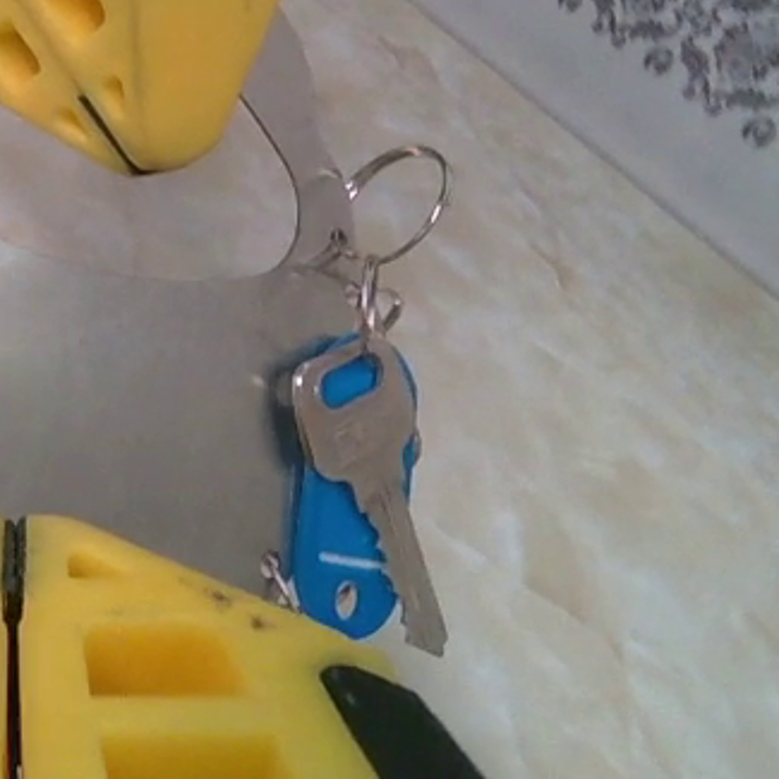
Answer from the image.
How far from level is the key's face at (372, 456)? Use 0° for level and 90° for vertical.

36°.

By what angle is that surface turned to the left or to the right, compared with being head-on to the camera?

45° right.

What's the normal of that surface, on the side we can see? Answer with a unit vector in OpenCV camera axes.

(0.71, 0.00, -0.70)

